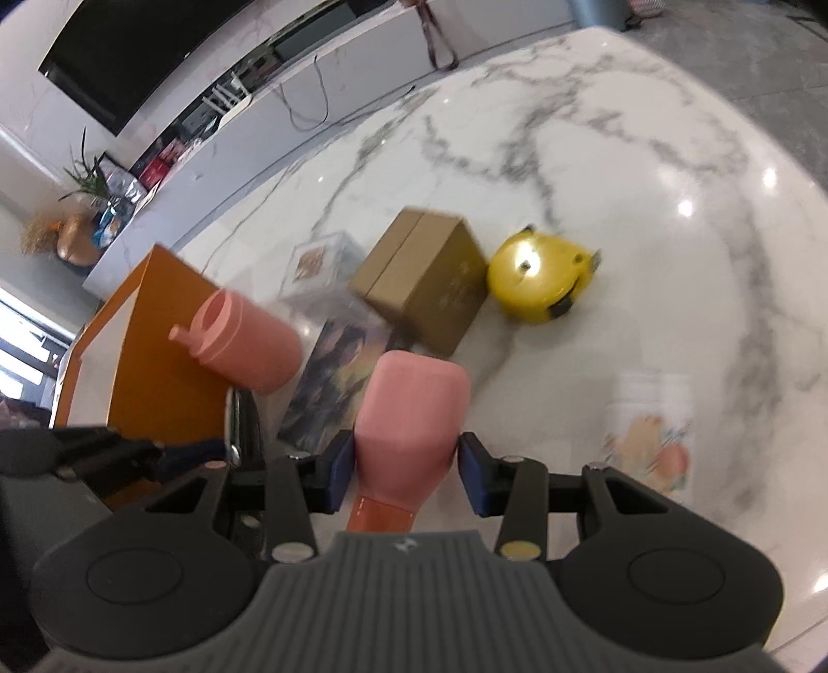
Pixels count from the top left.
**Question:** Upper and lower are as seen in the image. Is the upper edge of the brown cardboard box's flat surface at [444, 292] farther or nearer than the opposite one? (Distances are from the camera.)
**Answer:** Nearer.

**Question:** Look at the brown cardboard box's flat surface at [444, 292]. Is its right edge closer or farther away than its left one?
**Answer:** Farther away.

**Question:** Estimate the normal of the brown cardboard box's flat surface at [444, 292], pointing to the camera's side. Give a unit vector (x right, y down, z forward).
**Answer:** (0.69, 0.32, -0.65)

